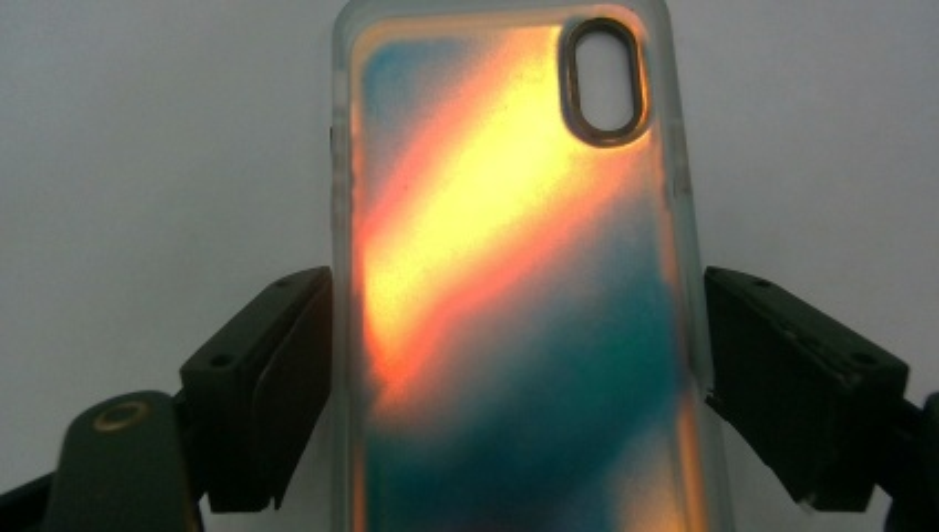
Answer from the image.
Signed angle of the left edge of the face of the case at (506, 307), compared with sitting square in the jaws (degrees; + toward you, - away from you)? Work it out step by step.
Normal (right, down, forward): [-0.03, -0.13, -0.99]
Line between the fingertips: [1.00, 0.00, 0.00]
Result: -1
